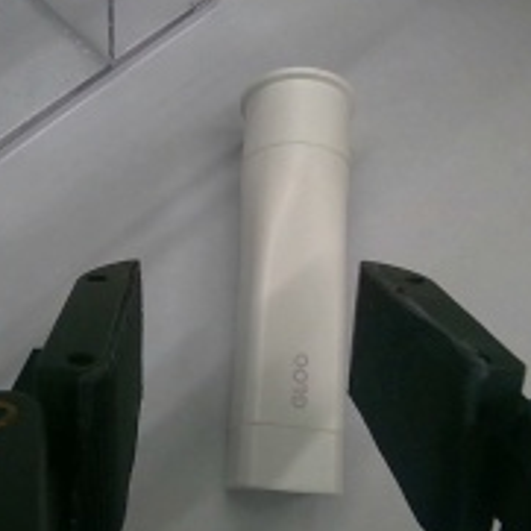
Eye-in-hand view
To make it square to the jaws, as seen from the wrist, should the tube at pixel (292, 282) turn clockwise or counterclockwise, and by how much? Turn it counterclockwise by 3°
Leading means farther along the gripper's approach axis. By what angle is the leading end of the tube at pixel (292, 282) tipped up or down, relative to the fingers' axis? Up by 59°
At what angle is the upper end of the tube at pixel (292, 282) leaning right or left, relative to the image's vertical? 0°
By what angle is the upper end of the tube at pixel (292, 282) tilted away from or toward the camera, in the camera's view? Away by 18°
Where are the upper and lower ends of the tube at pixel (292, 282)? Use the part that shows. (294, 68) and (291, 491)
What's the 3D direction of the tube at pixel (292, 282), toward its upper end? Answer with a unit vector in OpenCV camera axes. (0.01, -0.95, 0.31)
